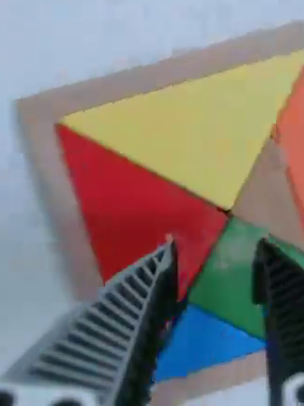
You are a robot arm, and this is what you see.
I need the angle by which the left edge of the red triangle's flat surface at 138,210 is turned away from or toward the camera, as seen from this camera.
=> away by 4°
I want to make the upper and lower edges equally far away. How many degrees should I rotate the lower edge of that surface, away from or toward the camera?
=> turn it toward the camera by 10°
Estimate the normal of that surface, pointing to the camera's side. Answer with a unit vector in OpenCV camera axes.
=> [-0.04, 0.15, -0.99]
